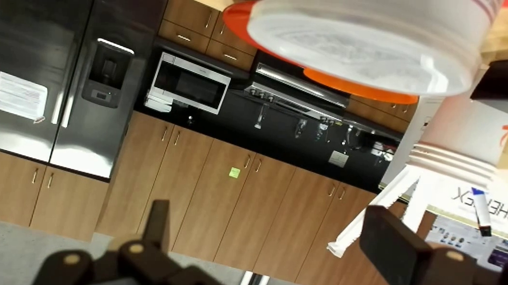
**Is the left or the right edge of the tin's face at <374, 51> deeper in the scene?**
Left

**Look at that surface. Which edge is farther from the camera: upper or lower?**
Lower

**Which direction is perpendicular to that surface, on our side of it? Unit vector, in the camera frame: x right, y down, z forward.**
[-0.38, 0.92, 0.05]

